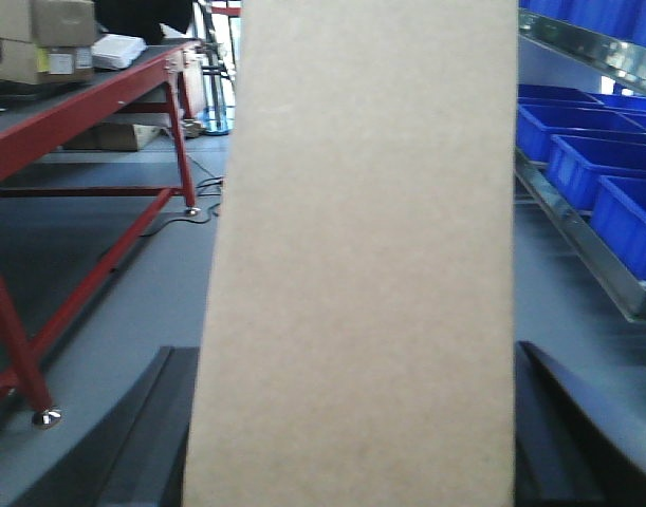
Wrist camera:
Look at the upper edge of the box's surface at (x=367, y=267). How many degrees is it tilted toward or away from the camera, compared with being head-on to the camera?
away by 5°

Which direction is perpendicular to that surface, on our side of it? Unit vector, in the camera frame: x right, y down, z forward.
(-0.03, -0.12, -0.99)

